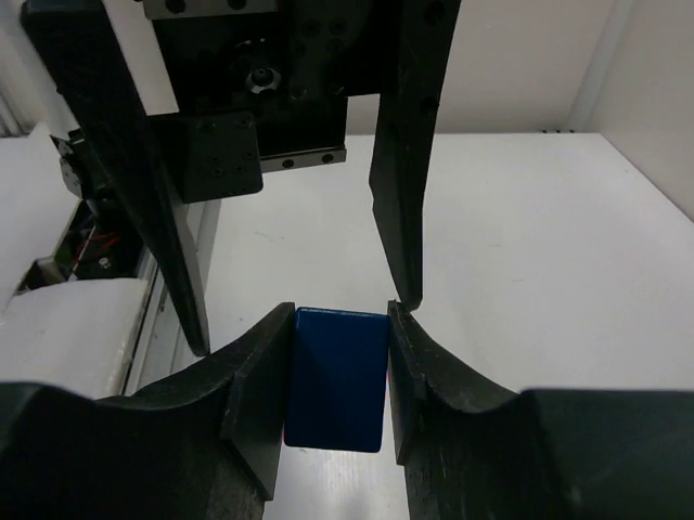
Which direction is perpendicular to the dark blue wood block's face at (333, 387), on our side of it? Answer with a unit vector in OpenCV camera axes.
[0.02, -0.11, -0.99]
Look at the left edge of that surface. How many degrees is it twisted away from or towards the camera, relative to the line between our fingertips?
3 deg towards the camera.
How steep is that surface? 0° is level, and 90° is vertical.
40 deg.
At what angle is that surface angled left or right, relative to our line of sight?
0 deg.
